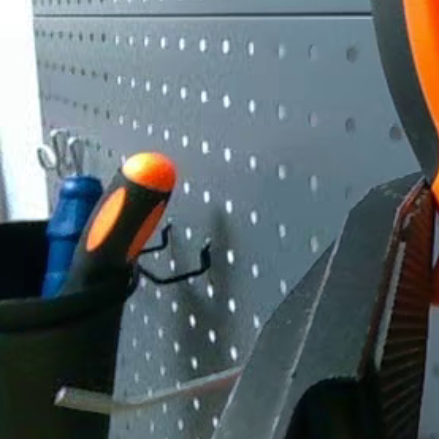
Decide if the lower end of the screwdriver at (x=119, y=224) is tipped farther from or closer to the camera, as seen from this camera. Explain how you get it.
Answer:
Ends: lower (x=74, y=298); upper (x=161, y=154)
Axis, upper to lower (right, down, forward): x=-0.45, y=0.79, z=0.42
Result: Farther
